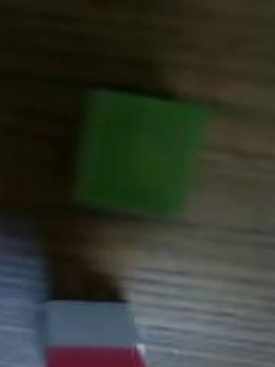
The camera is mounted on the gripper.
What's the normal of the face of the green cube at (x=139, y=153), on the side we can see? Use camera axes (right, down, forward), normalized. (0.19, 0.19, -0.96)
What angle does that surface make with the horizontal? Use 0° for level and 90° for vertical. 0 deg.
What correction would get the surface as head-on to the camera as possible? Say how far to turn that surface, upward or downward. Turn it up by 8 deg.
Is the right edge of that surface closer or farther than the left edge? Farther.
